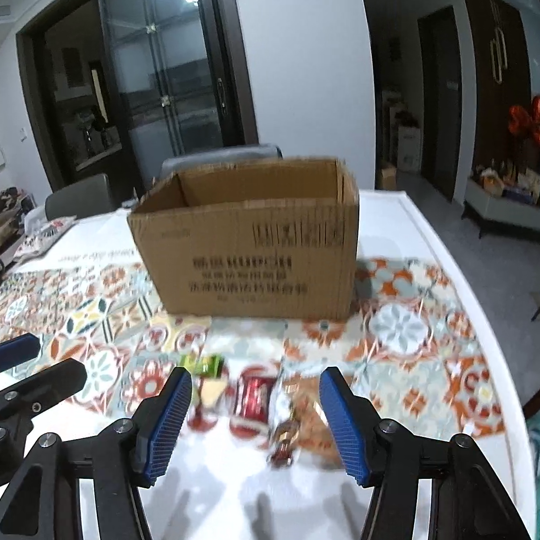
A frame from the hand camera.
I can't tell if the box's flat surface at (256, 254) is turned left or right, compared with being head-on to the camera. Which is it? left
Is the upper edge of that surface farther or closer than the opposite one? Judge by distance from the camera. closer
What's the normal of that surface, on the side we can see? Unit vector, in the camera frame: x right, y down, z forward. (-0.13, 0.64, -0.76)
